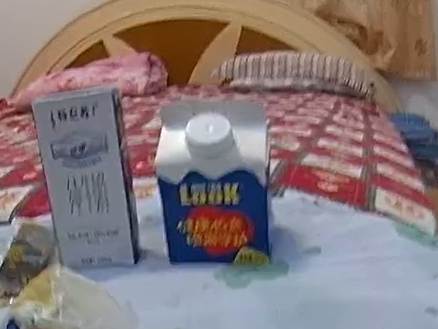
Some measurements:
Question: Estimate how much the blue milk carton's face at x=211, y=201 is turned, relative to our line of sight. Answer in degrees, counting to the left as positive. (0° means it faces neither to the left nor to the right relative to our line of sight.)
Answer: 7

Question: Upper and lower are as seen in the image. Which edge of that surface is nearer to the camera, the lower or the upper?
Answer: the upper edge

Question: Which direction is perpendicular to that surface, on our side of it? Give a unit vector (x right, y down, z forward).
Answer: [-0.09, 0.28, -0.96]

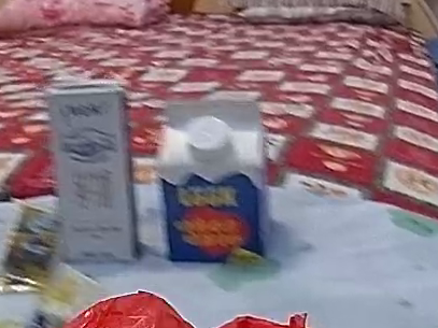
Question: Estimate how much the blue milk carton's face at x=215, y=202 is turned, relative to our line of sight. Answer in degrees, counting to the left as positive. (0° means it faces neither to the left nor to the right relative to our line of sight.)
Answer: 7

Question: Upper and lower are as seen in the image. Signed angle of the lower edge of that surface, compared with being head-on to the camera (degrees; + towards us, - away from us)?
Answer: -25

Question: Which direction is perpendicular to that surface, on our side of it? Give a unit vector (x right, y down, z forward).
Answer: [-0.10, 0.37, -0.93]

